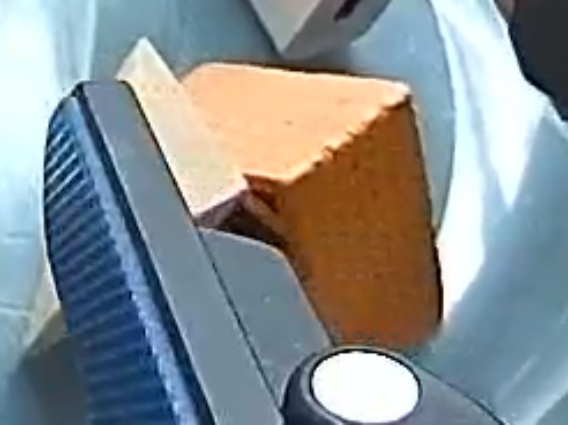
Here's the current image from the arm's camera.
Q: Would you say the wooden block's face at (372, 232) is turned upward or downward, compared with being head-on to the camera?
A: downward
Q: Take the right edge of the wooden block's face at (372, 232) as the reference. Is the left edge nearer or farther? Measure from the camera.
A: nearer
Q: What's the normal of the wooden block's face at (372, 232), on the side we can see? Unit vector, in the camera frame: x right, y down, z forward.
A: x=0.74, y=0.16, z=-0.65
